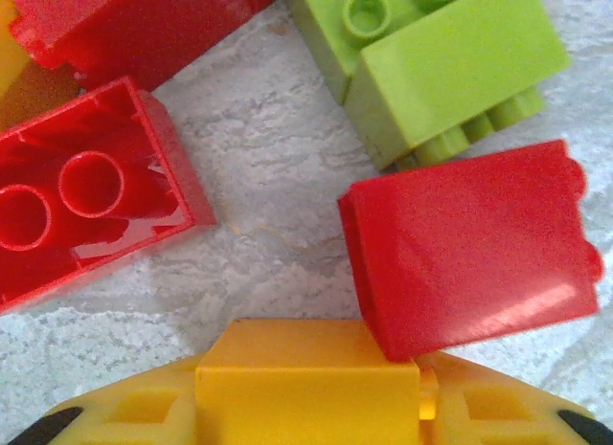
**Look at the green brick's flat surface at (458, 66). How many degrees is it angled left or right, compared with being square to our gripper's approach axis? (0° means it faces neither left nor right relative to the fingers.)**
0°

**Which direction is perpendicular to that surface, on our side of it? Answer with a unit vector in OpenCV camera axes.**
x=-0.02, y=0.00, z=-1.00

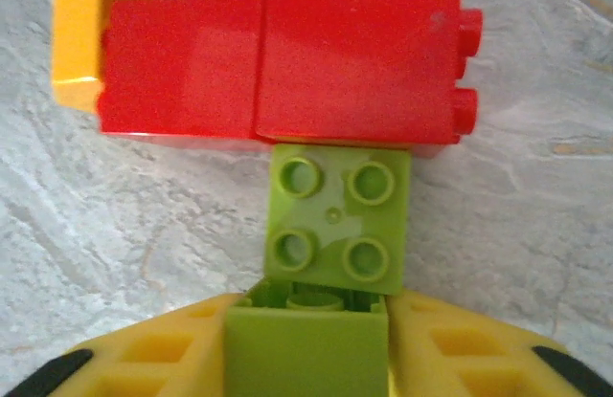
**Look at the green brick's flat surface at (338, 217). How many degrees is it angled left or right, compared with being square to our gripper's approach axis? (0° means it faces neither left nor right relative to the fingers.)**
left by 14°

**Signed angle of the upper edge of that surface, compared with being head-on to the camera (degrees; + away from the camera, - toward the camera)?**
-3

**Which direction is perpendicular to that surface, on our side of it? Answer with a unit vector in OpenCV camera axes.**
x=-0.22, y=0.00, z=-0.98

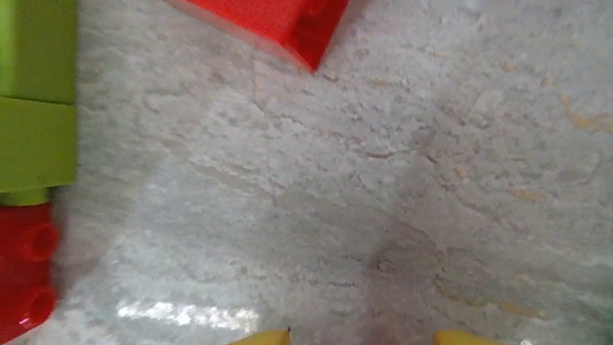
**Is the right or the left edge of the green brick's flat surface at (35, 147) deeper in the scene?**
the right edge

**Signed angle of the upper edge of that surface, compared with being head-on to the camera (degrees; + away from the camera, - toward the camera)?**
-6

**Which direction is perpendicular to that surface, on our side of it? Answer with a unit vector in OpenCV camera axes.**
x=0.98, y=0.09, z=-0.17

